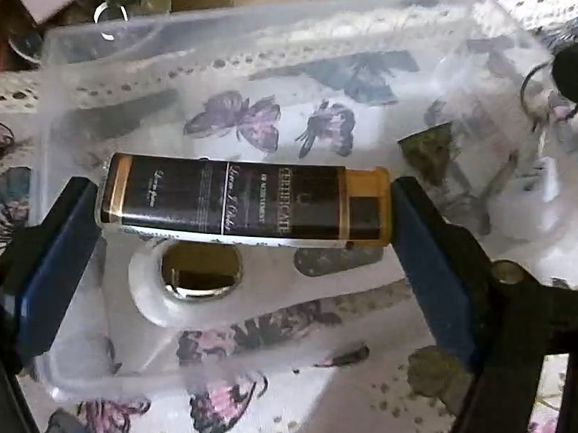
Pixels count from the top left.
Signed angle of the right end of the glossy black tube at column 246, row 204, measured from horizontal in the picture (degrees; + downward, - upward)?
3
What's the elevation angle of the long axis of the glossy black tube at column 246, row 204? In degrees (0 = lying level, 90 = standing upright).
2°
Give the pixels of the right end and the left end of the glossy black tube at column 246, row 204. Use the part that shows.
column 392, row 207 and column 100, row 192
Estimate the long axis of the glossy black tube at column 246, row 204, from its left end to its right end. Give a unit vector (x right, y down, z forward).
[0.99, 0.04, 0.10]
